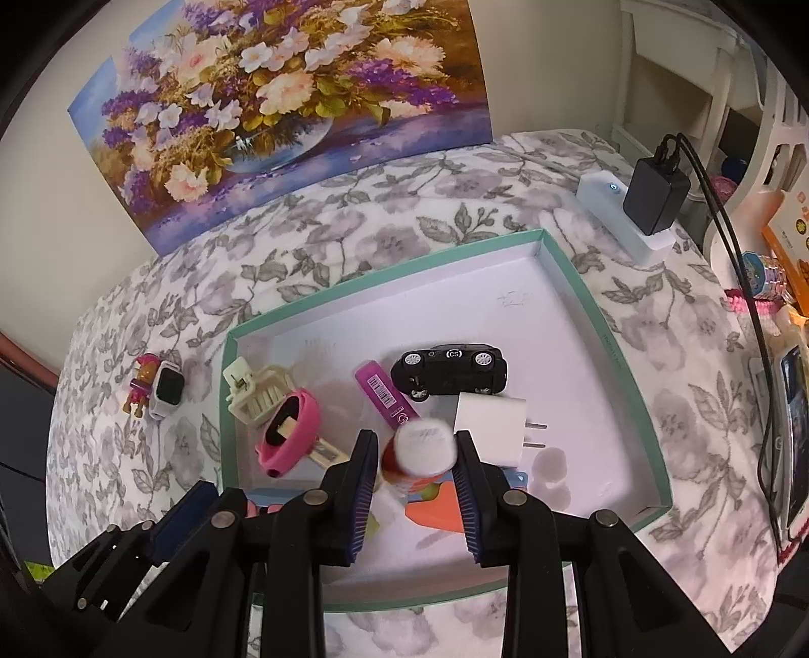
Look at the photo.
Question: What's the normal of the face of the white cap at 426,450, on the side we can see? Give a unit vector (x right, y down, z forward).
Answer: [-0.09, -0.65, -0.76]

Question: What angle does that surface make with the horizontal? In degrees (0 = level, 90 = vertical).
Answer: 13 degrees.

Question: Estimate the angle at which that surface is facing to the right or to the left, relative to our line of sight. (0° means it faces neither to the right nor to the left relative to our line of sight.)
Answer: 2 degrees to the left.

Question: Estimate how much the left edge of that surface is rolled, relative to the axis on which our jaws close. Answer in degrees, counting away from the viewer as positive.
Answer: 4

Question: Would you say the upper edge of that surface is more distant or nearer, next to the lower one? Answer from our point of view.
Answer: More distant.

